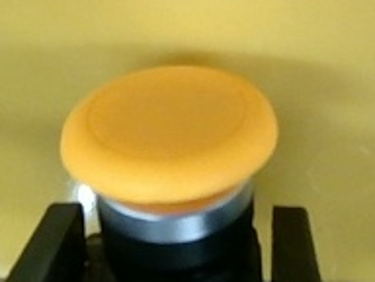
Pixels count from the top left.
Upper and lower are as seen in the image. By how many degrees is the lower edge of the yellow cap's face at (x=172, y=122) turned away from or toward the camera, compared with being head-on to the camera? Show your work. Normal (right, down, forward): [-0.08, -0.77, -0.64]
Result: toward by 52 degrees
